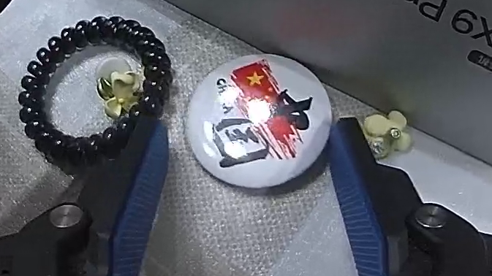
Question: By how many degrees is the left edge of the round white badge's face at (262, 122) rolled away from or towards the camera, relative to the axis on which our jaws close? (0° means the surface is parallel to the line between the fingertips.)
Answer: 3° away from the camera

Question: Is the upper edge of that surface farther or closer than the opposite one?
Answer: farther

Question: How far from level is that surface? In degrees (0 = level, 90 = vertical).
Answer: 4°

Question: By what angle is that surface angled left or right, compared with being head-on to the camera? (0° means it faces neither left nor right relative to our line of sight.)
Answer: 1° left

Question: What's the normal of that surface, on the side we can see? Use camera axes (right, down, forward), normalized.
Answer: [-0.05, -0.30, -0.95]

